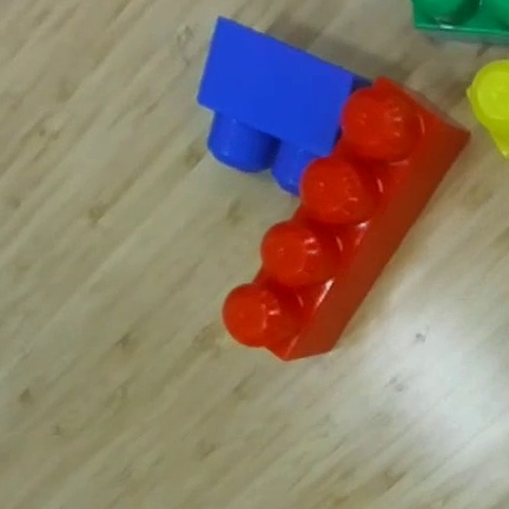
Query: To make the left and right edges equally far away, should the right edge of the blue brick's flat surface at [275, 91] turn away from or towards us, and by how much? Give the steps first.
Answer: Normal (right, down, forward): x=-0.55, y=0.02, z=-0.83
Result: turn it 32 degrees away from us
